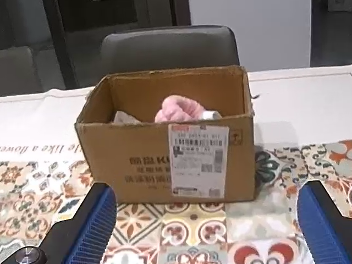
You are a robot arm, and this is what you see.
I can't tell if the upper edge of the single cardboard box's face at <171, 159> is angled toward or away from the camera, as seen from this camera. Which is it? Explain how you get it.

Normal (right, down, forward): (-0.12, 0.60, -0.79)
Result: Toward the camera

